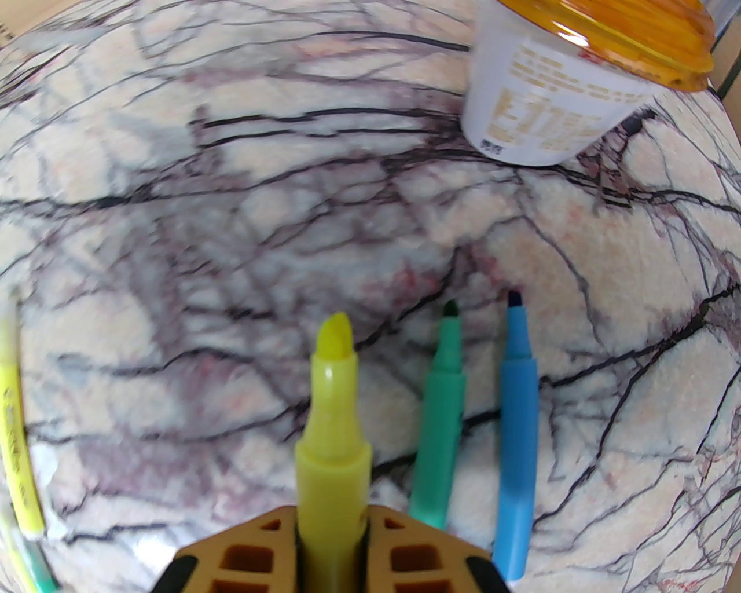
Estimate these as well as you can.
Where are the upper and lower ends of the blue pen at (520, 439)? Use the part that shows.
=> (512, 290) and (507, 583)
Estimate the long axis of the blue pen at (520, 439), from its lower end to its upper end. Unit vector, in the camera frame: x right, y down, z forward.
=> (-0.03, -0.97, 0.24)
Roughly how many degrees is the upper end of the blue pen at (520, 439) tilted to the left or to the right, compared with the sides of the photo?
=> 1° to the right
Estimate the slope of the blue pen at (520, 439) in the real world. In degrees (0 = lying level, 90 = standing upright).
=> 4°
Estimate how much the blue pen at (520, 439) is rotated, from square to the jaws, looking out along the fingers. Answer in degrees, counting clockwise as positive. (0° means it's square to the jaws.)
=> 0
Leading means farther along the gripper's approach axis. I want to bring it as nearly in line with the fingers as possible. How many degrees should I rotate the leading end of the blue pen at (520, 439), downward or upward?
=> Turn it 49° downward
